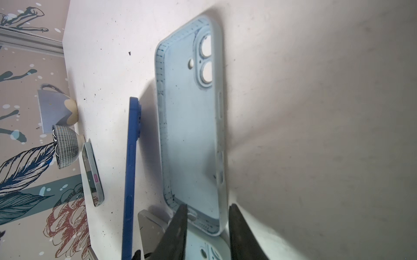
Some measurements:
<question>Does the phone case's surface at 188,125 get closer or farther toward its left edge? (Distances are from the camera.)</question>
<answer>farther</answer>
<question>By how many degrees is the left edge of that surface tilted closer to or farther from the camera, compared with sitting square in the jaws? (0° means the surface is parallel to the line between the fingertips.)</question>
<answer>farther by 41 deg</answer>
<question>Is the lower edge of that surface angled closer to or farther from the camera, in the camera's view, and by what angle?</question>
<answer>farther by 8 deg</answer>
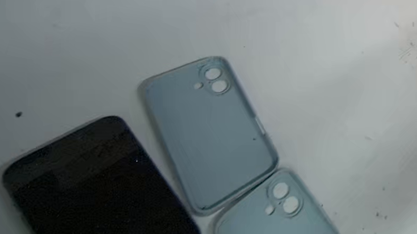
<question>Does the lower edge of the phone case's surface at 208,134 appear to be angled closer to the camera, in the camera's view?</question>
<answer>yes</answer>
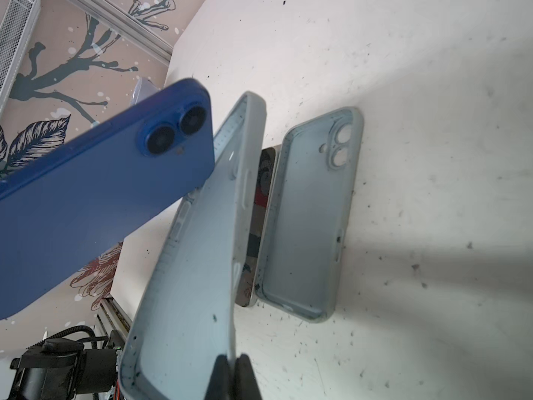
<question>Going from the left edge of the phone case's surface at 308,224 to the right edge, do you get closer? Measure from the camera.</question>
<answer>yes</answer>
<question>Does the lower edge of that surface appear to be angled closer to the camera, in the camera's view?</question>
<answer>yes</answer>
